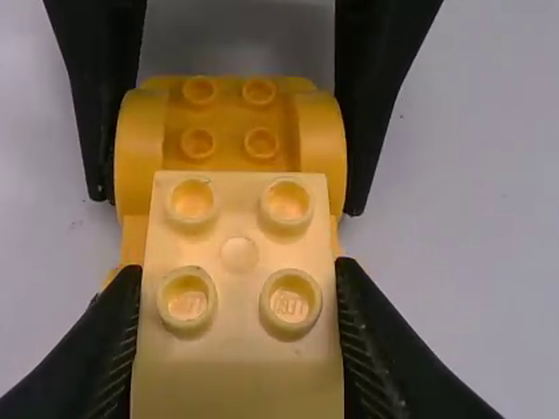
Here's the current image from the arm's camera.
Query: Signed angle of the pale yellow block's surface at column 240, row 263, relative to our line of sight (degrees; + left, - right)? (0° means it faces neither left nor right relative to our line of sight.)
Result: -2
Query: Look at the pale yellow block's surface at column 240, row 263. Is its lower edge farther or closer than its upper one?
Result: Closer.
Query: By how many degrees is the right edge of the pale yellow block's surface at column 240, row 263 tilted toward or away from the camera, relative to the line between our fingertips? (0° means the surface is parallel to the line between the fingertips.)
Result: Away by 1°.
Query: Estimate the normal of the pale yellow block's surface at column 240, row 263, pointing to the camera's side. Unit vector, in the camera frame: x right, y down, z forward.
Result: x=0.09, y=-0.37, z=-0.92
